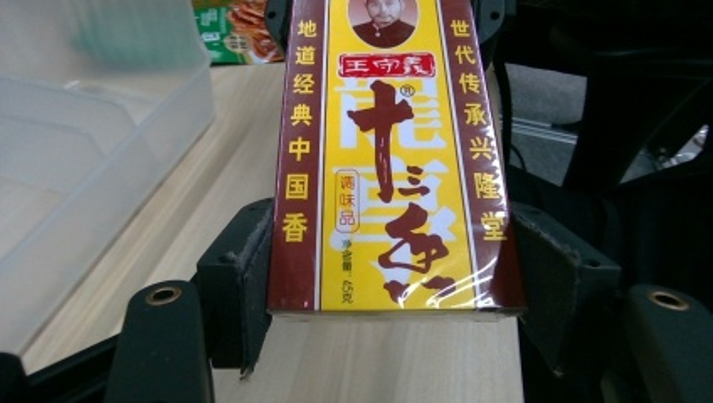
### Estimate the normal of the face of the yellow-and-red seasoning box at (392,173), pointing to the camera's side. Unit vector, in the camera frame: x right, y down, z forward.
x=0.01, y=-0.39, z=-0.92

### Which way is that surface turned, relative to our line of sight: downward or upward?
up

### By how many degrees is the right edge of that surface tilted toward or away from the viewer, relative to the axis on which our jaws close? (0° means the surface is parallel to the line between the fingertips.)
0 degrees

